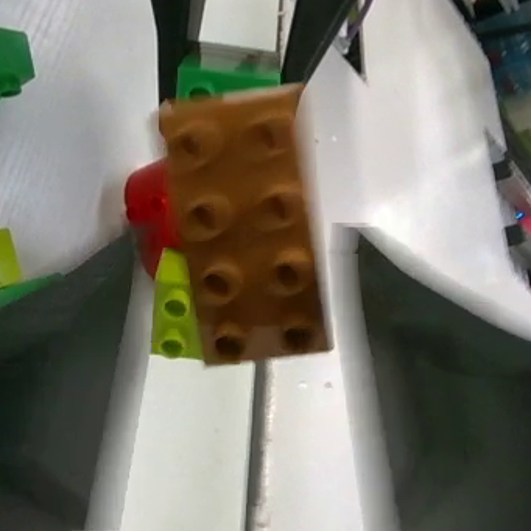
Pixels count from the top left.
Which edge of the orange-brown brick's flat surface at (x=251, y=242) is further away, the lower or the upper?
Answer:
Lower
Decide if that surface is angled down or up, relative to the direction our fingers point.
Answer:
Up
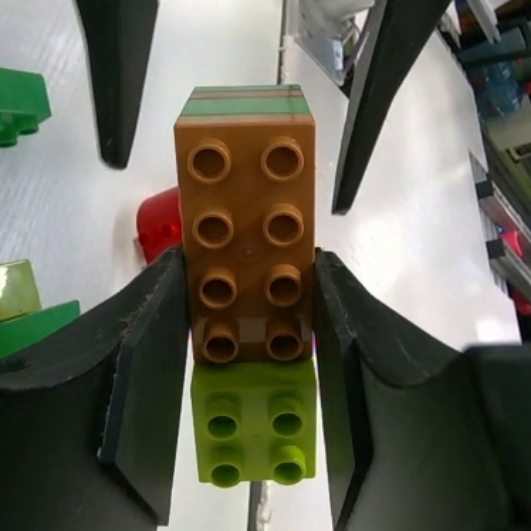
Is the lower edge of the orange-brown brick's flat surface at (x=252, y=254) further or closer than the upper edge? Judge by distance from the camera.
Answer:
Further
